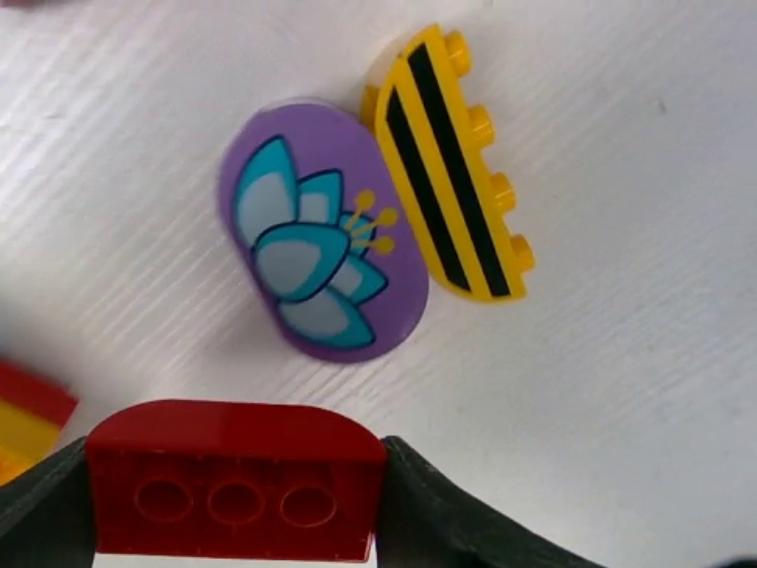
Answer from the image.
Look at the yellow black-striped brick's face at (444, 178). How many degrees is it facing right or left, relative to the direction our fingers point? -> 2° left
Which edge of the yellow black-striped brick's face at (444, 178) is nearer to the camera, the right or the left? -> left
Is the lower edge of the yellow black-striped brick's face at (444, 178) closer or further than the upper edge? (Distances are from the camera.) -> further
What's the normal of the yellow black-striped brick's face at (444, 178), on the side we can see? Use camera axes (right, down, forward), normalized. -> x=0.15, y=0.30, z=-0.94
